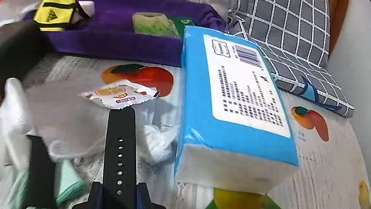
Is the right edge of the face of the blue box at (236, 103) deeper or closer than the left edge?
Deeper.
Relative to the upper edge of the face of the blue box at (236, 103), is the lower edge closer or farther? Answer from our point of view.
Closer.
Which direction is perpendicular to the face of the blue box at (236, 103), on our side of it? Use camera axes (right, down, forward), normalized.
(0.19, -0.68, -0.71)
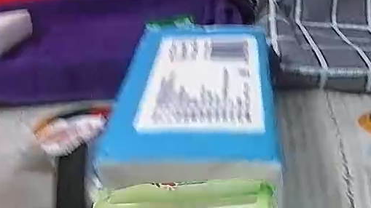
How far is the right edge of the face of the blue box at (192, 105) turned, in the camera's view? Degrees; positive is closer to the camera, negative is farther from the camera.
8
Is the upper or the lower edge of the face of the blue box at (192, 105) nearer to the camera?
The lower edge.
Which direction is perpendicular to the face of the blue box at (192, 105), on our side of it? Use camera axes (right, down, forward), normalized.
(-0.08, -0.84, -0.53)
